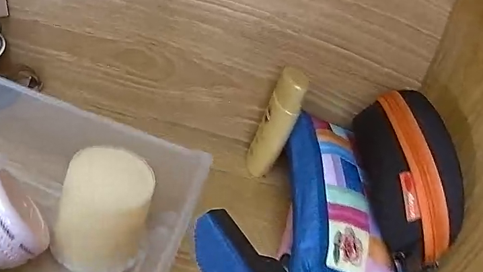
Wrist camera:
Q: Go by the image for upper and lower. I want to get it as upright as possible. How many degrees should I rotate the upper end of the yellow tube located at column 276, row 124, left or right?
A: turn it right by 1°
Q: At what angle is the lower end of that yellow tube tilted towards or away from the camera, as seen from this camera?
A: away by 29°
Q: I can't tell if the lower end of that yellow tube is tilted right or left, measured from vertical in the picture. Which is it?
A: left
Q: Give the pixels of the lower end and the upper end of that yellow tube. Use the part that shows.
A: column 251, row 176 and column 298, row 70
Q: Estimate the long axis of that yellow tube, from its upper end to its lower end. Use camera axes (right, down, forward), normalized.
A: x=-0.34, y=0.78, z=0.53
